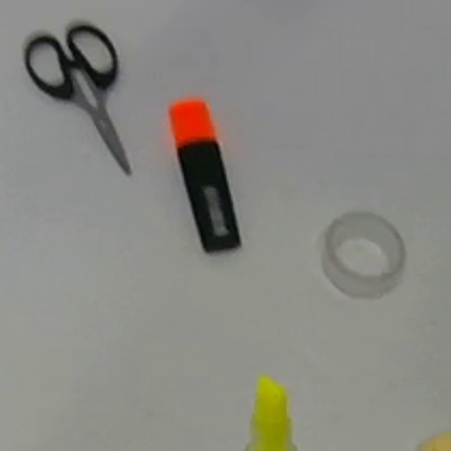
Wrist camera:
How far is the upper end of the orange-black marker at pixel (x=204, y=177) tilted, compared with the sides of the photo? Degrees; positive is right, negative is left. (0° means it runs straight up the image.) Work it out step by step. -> Ends: upper (x=187, y=99); lower (x=221, y=250)
Result: -13
